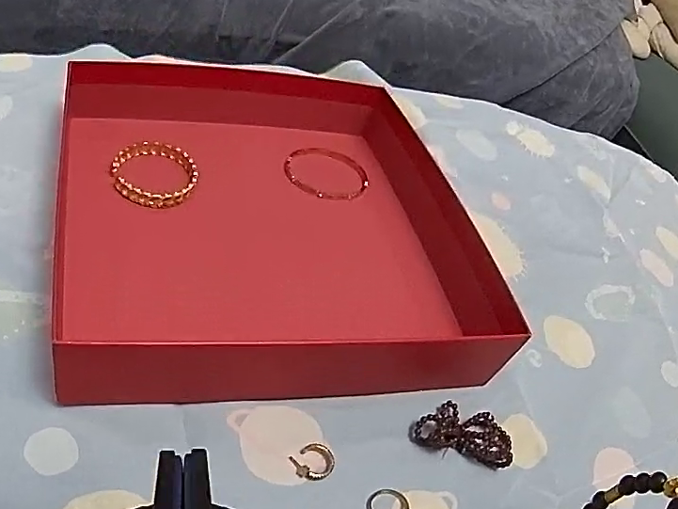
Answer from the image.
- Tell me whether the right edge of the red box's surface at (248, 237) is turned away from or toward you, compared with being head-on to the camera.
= Away
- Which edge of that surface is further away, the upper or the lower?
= Upper
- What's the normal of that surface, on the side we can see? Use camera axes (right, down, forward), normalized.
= [0.33, -0.68, -0.66]
